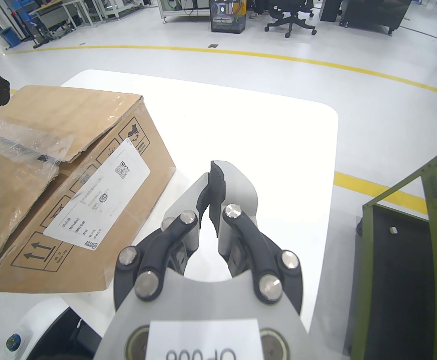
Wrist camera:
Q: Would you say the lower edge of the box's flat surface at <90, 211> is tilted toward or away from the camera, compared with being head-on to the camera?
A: away from the camera
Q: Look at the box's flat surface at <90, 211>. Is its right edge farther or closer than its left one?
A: farther
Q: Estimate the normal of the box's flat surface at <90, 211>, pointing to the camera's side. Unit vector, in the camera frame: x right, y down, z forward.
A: (0.94, 0.25, -0.25)
